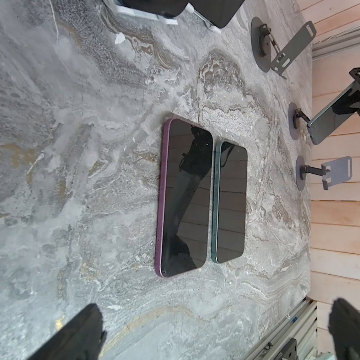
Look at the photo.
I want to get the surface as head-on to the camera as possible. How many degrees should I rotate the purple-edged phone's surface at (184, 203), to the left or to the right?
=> Turn it left by 47°
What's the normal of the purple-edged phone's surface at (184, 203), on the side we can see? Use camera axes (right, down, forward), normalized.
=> (0.71, 0.01, -0.70)
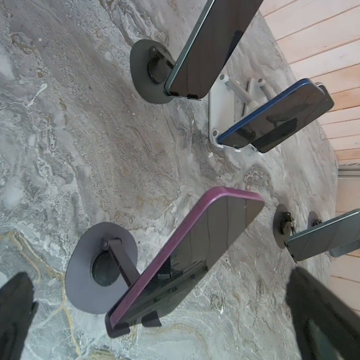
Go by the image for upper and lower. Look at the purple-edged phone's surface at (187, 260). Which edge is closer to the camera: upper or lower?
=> Upper
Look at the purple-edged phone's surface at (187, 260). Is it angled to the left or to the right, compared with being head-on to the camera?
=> Right
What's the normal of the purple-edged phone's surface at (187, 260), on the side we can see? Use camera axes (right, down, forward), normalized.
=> (0.48, 0.68, -0.56)
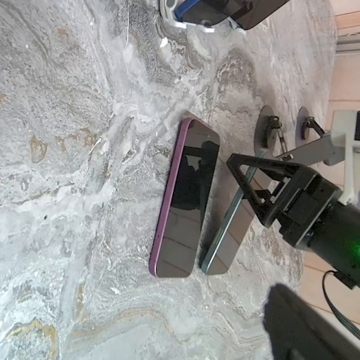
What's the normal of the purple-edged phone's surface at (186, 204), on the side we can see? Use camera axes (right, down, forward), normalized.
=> (0.81, 0.18, -0.55)
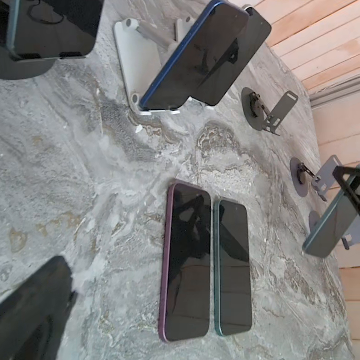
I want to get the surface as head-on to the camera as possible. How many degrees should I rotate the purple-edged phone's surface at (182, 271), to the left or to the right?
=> Turn it left by 46°
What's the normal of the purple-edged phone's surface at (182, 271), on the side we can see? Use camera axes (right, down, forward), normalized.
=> (0.71, -0.17, -0.69)
